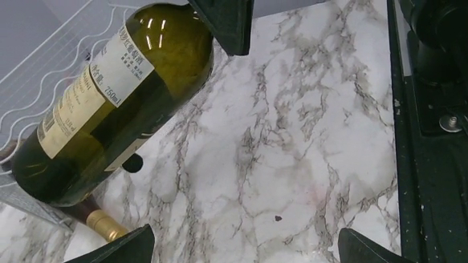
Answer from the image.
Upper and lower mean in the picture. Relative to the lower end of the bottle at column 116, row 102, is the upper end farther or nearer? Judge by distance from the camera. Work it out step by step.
Ends: upper column 196, row 12; lower column 33, row 197
Axis, lower to upper (right, down, forward): [0.72, -0.64, -0.25]
Result: nearer
